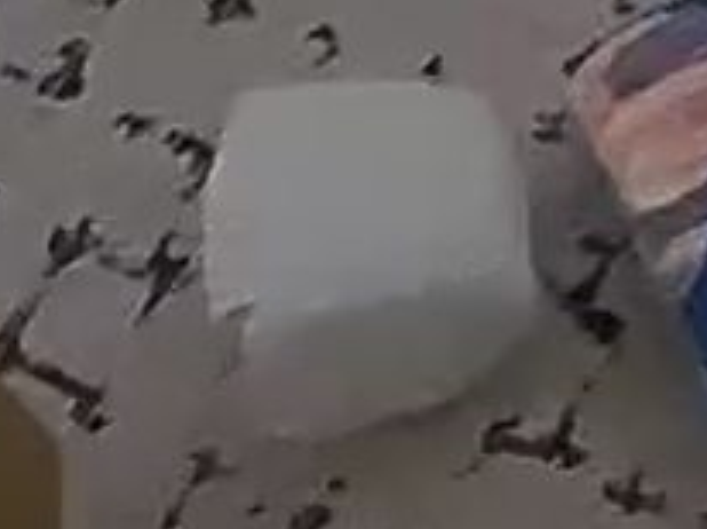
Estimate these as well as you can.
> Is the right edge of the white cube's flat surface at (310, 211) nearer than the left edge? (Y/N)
Y
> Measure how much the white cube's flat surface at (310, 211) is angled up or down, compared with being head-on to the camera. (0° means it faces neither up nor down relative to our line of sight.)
39° up.
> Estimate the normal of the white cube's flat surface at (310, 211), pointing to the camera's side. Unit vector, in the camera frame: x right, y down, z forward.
x=-0.26, y=-0.59, z=-0.77
